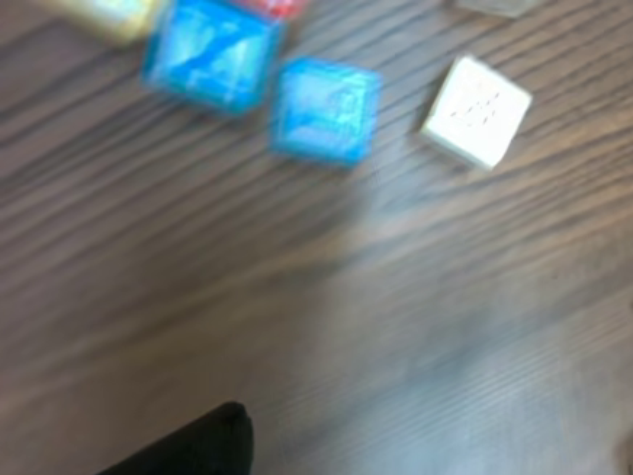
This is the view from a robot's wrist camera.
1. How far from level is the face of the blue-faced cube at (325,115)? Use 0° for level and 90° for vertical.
1 degree.
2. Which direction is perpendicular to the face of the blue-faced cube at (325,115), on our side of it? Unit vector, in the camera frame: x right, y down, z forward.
[-0.01, 0.12, -0.99]
